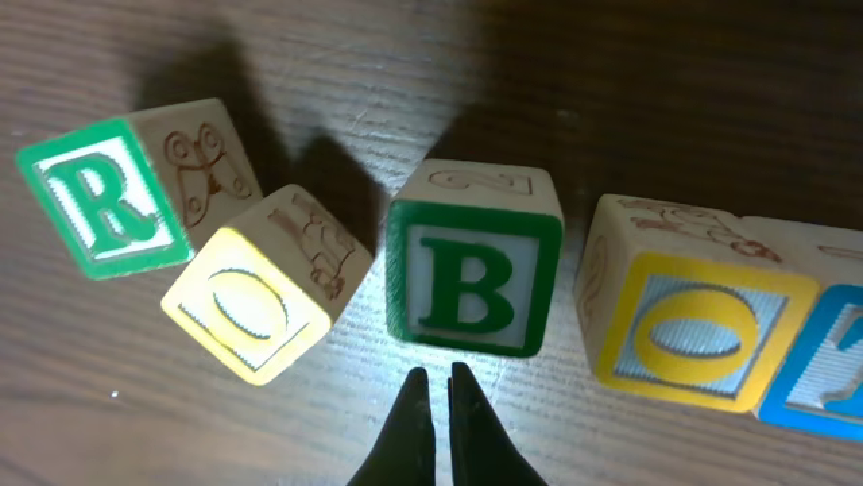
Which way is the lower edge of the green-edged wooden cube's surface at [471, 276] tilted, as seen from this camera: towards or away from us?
away
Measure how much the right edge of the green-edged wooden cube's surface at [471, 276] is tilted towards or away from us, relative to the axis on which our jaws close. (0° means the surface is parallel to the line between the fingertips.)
towards by 8 degrees
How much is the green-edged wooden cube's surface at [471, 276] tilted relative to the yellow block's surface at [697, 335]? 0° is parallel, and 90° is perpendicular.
2 degrees
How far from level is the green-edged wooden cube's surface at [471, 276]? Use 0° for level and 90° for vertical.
2 degrees
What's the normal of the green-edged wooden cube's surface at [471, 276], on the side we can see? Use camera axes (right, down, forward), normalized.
[-0.14, 0.38, -0.92]
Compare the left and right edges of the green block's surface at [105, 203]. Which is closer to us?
right
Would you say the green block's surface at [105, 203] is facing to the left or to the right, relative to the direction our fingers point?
left
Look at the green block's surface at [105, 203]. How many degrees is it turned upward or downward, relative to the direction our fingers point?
up by 1 degree
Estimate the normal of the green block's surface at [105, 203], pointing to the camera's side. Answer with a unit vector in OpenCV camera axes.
[-0.15, 0.39, -0.91]
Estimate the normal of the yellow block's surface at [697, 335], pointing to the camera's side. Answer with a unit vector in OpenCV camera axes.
[-0.18, 0.38, -0.91]
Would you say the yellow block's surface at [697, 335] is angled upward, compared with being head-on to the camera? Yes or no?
no
